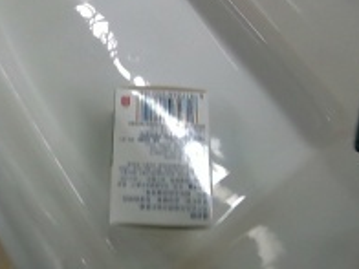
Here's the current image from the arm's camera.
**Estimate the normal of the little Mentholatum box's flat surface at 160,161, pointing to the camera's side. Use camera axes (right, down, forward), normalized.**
(0.15, -0.19, -0.97)

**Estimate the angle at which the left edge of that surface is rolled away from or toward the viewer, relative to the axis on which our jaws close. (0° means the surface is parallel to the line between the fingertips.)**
1° toward

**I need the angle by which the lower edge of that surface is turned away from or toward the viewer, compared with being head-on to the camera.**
7° toward

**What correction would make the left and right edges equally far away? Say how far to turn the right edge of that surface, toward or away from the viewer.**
turn it 6° toward the viewer

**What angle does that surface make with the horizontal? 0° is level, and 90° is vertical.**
0°

